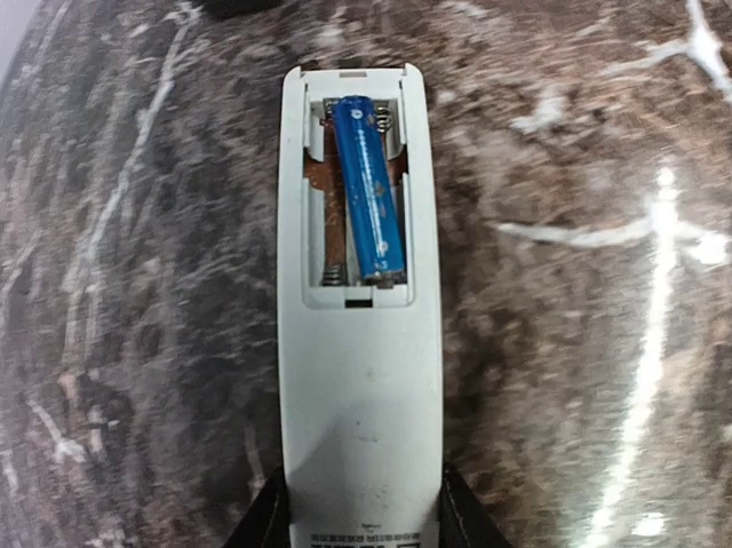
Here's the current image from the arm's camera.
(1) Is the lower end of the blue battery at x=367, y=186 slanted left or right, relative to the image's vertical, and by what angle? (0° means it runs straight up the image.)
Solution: Right by 10°
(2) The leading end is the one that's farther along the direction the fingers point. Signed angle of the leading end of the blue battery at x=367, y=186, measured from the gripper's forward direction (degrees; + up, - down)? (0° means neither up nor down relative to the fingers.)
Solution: 60
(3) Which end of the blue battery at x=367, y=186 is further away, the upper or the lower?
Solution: Upper
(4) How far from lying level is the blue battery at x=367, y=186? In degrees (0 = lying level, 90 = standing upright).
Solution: 4°
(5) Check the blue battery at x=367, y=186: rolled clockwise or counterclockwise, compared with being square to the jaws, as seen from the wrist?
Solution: Counterclockwise
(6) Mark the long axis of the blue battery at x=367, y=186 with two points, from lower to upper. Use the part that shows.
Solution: x=382, y=277 and x=350, y=95
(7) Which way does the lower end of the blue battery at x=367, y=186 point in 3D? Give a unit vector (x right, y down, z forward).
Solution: [0.16, 0.98, -0.10]
